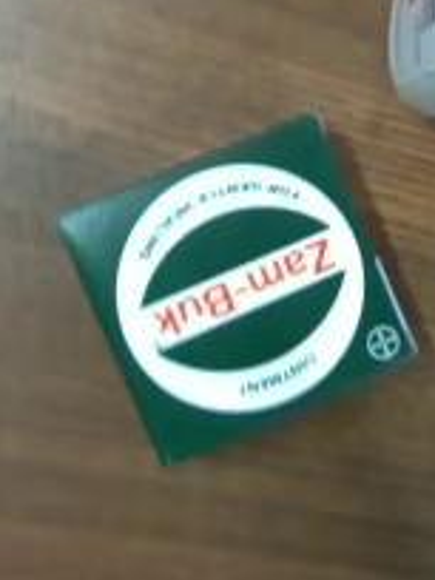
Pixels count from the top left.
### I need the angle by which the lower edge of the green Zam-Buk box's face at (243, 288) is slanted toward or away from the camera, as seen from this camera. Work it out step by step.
Normal (right, down, forward): x=-0.01, y=0.14, z=-0.99
Result: 8 degrees away from the camera

